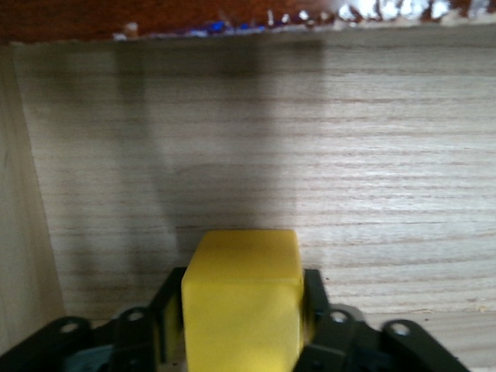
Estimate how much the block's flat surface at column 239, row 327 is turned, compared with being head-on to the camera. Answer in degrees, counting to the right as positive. -6
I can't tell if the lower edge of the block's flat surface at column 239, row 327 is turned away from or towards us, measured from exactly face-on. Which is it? Away
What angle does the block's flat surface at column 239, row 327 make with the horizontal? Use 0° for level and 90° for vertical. 4°
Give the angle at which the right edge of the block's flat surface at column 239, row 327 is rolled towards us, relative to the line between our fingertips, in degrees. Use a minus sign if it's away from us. 1
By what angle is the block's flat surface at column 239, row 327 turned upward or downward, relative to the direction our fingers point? Down by 2°
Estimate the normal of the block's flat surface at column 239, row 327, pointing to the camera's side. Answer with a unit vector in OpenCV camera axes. x=-0.07, y=0.22, z=-0.97
